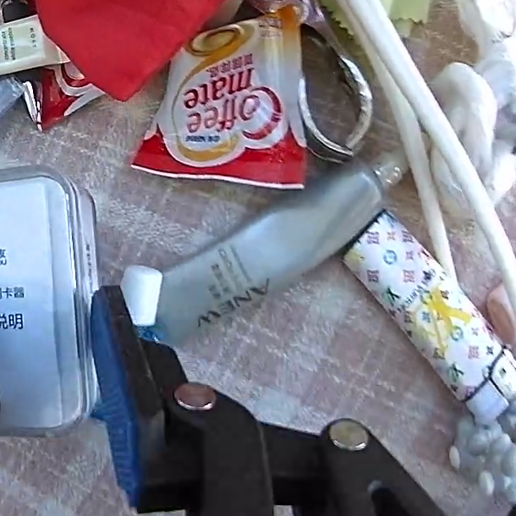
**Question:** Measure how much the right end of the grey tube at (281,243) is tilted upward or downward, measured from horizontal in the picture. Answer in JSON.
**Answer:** {"direction": "up", "degrees": 33}

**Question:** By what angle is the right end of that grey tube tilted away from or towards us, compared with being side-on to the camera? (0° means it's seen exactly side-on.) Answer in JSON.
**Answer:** {"direction": "towards", "degrees": 2}

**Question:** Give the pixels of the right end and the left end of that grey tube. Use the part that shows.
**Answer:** (402,159) and (154,319)

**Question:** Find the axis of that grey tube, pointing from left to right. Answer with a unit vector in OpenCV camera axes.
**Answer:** (0.86, -0.51, -0.08)

